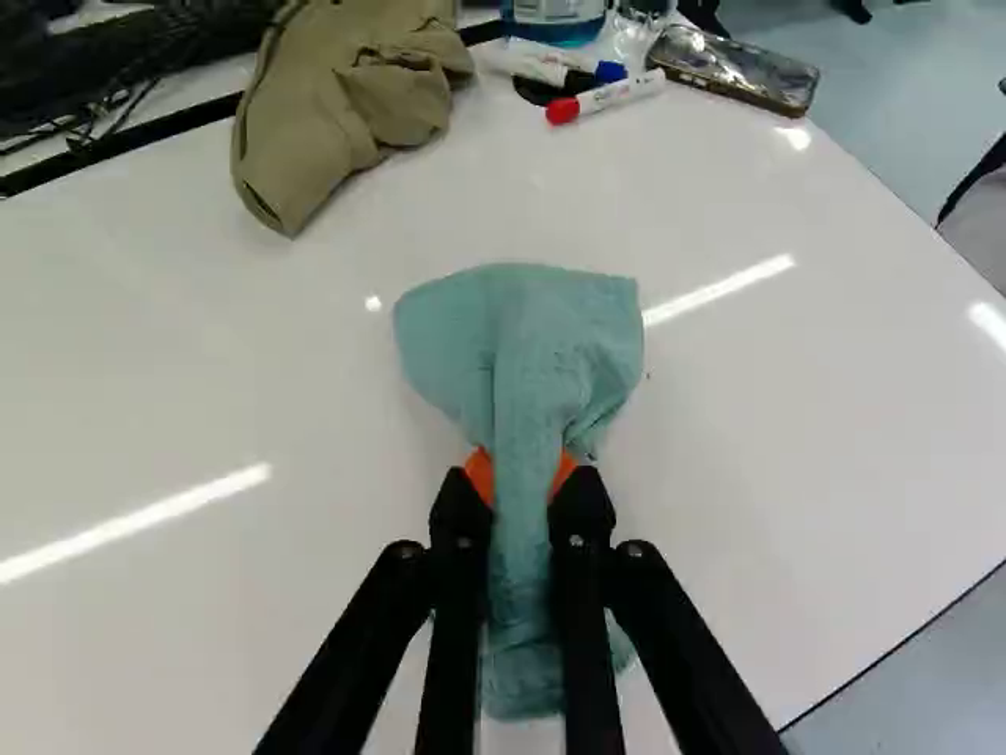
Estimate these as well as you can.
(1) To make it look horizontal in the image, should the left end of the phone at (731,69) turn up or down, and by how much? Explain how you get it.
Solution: Ends: left (650,44); right (814,97)
Result: Turn it down by 18°
